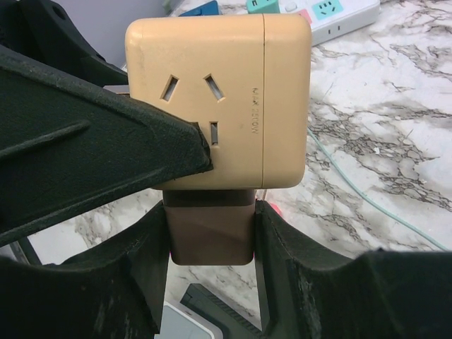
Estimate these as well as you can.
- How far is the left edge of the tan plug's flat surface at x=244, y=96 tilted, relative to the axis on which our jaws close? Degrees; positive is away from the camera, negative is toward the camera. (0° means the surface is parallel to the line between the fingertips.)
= -1
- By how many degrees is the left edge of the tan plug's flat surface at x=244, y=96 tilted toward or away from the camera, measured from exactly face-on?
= 4 degrees toward the camera
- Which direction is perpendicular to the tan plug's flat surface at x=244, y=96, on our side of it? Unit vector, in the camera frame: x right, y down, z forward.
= x=0.00, y=0.27, z=-0.96
